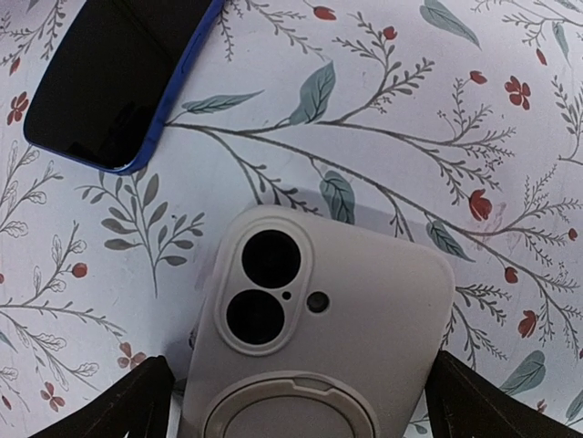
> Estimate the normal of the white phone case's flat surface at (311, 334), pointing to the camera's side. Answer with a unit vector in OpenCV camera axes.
x=-0.01, y=-0.11, z=-0.99
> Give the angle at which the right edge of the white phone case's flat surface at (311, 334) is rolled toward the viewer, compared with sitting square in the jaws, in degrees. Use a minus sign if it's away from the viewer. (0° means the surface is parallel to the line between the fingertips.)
0
